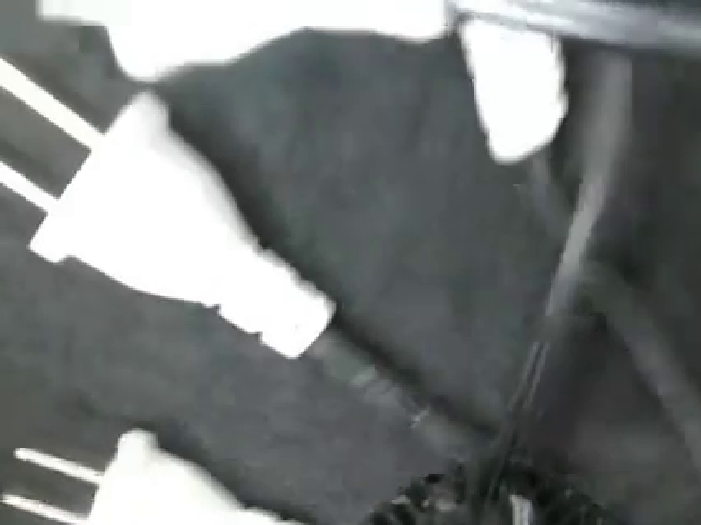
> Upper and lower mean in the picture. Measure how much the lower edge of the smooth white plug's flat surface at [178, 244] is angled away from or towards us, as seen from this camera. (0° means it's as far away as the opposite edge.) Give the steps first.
Normal (right, down, forward): [-0.08, 0.43, -0.90]
Result: 25 deg away from us
